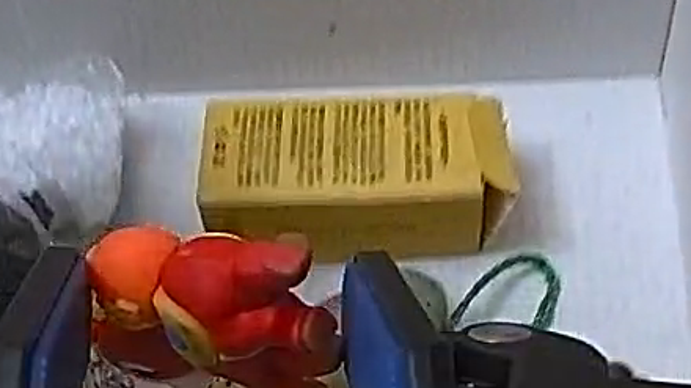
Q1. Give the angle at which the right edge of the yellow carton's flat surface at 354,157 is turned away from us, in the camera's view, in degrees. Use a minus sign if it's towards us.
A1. -6

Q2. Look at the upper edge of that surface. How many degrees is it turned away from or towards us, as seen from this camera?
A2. Away by 32 deg.

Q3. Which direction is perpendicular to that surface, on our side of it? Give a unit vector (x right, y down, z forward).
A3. [-0.09, -0.51, -0.86]

